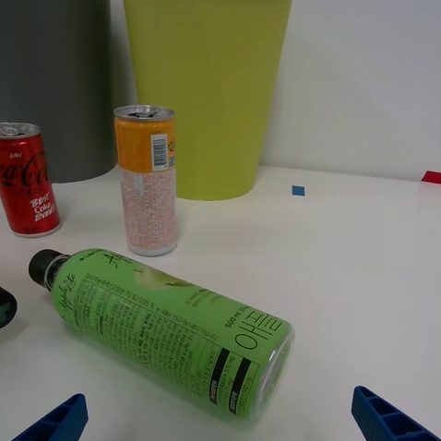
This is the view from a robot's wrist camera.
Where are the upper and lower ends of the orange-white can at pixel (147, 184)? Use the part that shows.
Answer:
(143, 105) and (151, 256)
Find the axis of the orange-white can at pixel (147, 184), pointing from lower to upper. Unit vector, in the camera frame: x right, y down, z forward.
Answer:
[0.07, -0.89, -0.46]
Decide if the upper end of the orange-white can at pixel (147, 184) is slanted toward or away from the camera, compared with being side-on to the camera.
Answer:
Toward the camera
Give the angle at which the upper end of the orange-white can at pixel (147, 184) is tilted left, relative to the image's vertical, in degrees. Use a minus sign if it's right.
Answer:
3
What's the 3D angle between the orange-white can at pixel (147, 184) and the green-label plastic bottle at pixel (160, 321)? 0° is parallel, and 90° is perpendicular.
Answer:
90 degrees
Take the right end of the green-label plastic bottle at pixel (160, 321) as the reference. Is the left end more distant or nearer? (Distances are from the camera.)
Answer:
More distant
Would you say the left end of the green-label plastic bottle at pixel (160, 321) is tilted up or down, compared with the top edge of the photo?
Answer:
Up
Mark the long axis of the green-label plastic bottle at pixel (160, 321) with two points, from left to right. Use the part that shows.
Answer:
(32, 259) and (278, 379)
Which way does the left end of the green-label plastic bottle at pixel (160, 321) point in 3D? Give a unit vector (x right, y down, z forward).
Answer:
[-0.86, -0.28, 0.42]
